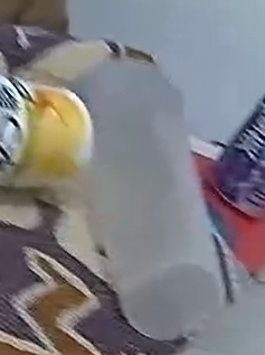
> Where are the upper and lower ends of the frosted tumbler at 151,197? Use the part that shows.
123,58 and 172,338
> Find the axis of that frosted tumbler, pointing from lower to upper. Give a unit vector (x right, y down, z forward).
[-0.10, -0.69, 0.72]
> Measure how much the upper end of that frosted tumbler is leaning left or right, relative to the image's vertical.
Left by 10°
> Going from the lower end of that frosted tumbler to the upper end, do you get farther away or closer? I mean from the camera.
Farther away
